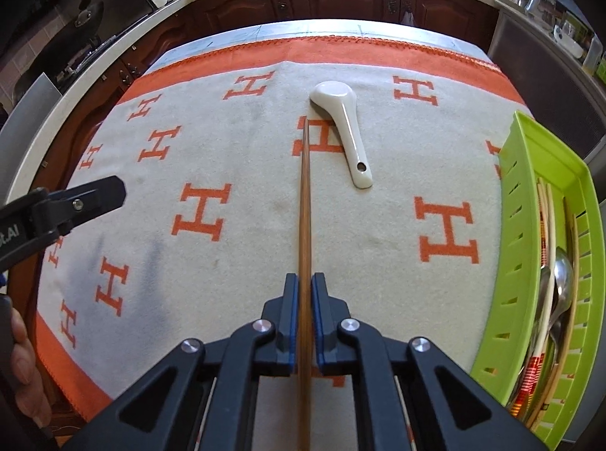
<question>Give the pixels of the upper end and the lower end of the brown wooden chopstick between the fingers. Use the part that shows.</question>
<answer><305, 117> and <304, 450></answer>
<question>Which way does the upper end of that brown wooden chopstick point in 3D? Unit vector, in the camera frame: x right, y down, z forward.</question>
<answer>(0.01, -0.93, 0.37)</answer>
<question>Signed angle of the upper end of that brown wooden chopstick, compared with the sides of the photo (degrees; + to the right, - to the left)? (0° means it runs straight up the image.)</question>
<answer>0</answer>
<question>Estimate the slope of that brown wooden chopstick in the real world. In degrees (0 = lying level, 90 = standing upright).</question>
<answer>0°.</answer>
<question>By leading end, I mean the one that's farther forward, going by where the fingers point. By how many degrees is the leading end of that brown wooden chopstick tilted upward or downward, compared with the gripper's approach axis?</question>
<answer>Up by 52°.</answer>
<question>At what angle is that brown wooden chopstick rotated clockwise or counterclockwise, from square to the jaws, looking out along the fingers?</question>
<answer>0°.</answer>
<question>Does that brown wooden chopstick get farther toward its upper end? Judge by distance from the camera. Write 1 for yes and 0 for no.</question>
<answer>1</answer>
